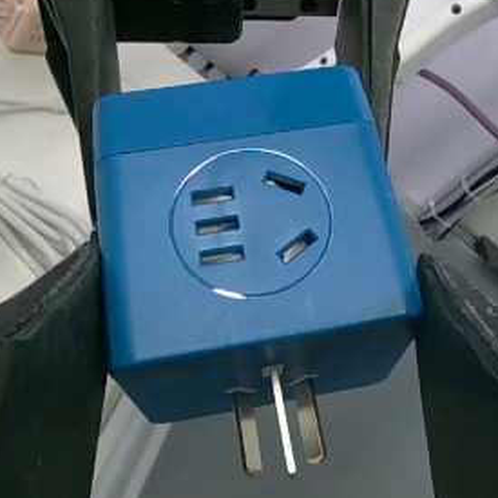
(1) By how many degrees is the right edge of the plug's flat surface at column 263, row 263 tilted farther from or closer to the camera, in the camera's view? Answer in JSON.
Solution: {"direction": "none", "degrees": 0}
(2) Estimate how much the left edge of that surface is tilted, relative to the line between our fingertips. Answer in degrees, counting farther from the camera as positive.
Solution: -2
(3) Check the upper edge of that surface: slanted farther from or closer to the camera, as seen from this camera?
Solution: Farther
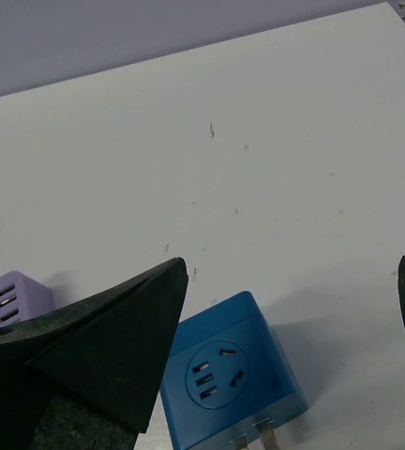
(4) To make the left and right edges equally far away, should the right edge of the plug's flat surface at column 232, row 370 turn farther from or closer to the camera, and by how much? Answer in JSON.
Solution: {"turn": "farther", "degrees": 17}
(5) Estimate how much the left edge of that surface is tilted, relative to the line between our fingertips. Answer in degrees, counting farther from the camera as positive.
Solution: 7
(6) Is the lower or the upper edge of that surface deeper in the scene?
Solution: Upper
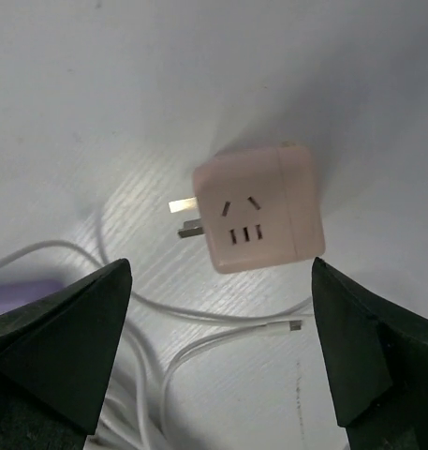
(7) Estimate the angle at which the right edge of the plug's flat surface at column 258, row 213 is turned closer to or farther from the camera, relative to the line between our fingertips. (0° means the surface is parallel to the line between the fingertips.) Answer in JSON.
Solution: {"direction": "closer", "degrees": 4}
